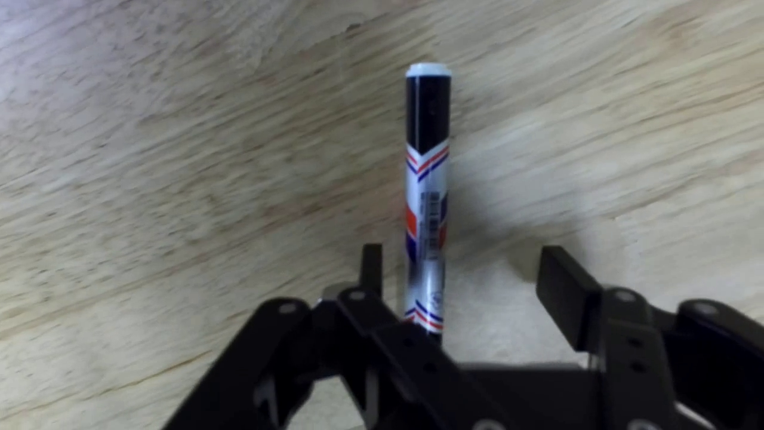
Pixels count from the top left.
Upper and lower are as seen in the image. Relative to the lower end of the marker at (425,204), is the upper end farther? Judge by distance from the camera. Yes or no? No
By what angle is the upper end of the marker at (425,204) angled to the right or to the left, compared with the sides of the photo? 1 degree to the right
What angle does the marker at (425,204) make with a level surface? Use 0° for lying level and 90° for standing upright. 2 degrees
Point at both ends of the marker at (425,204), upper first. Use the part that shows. (428,63) and (422,342)
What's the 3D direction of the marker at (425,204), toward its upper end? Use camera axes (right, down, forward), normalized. [0.00, -0.97, -0.24]
